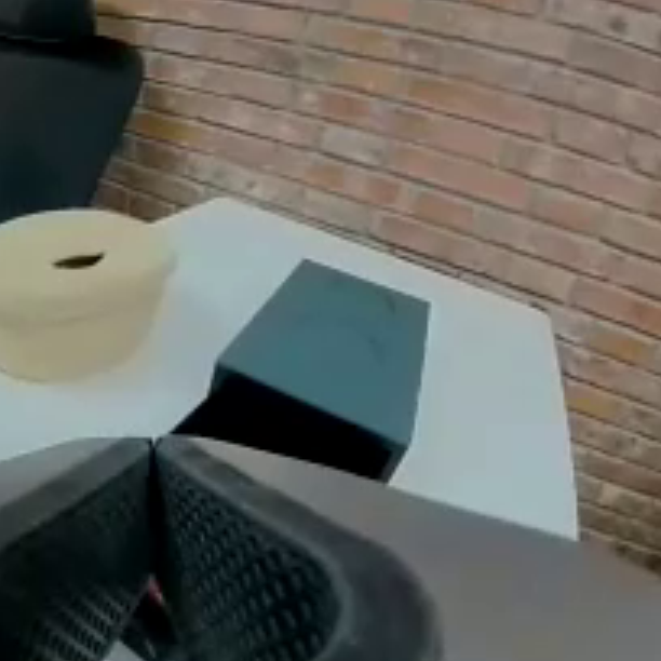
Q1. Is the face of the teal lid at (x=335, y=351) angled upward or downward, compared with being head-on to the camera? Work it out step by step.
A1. Normal (right, down, forward): [0.28, -0.82, -0.50]
Result: Upward.

